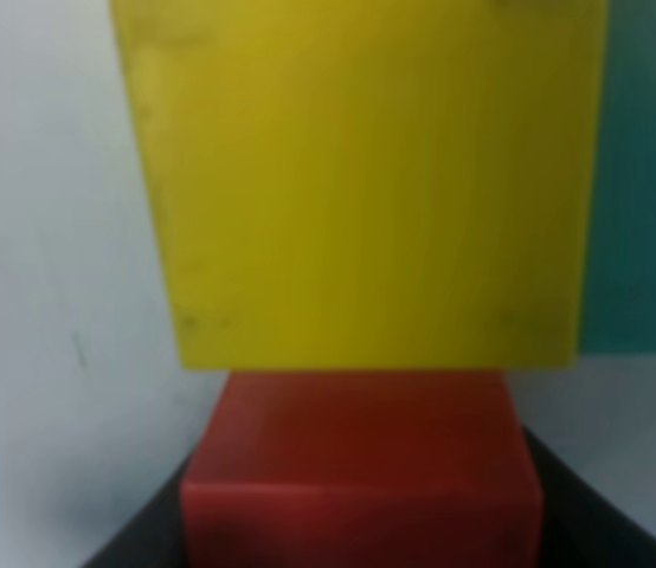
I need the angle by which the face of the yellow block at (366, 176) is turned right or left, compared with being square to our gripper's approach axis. 6 degrees left
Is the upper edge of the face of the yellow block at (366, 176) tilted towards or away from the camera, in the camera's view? Towards
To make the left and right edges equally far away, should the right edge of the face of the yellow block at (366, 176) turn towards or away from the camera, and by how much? Turn it 2 degrees away from the camera
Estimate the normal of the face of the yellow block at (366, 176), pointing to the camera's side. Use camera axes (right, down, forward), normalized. (-0.08, 0.36, -0.93)
